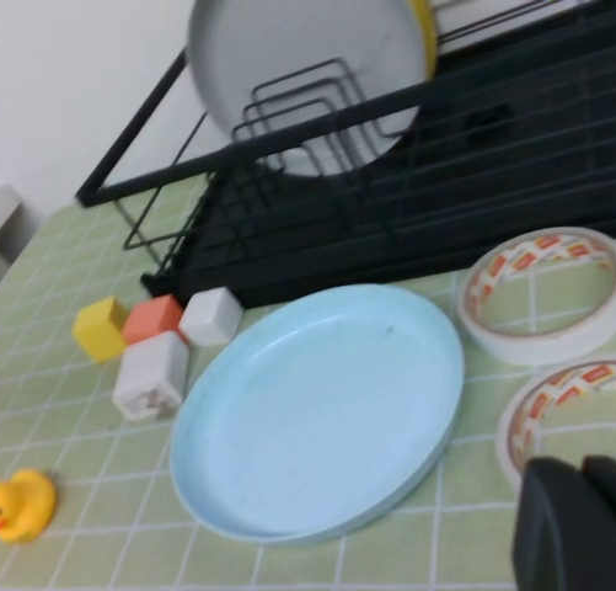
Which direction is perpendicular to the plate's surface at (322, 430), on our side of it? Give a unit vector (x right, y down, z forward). (-0.43, -0.70, -0.58)
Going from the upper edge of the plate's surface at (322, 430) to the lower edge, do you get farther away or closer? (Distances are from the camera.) closer
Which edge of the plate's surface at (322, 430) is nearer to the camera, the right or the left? right
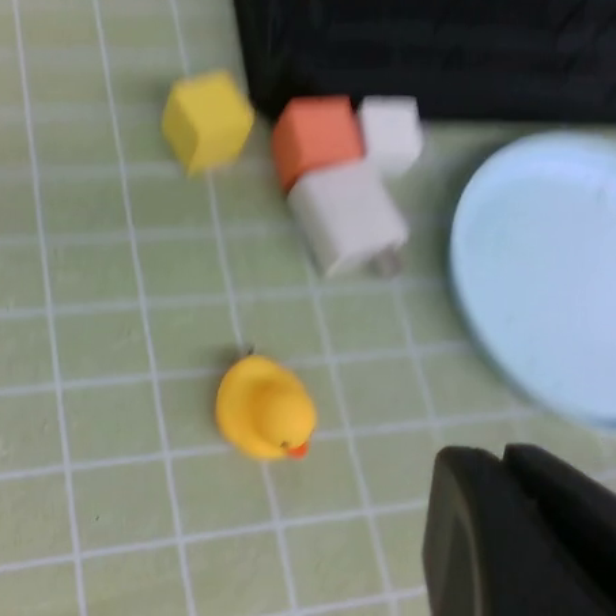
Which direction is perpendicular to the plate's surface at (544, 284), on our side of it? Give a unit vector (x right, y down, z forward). (0.33, -0.39, -0.86)
